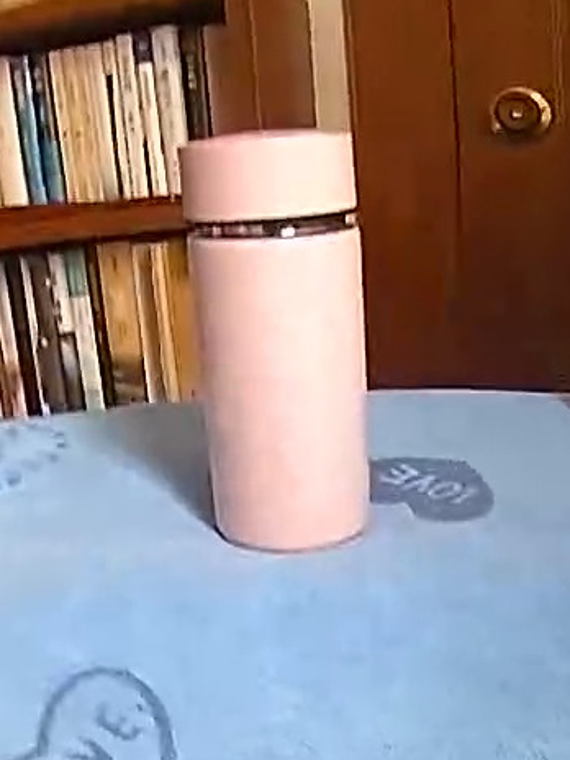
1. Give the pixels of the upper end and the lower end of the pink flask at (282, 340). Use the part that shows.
(261, 132) and (302, 550)
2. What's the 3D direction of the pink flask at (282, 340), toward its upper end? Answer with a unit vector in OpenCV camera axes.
x=-0.09, y=-0.96, z=-0.26
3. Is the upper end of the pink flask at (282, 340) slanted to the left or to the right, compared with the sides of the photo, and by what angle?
Left by 6°.
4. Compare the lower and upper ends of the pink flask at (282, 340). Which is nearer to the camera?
Upper.
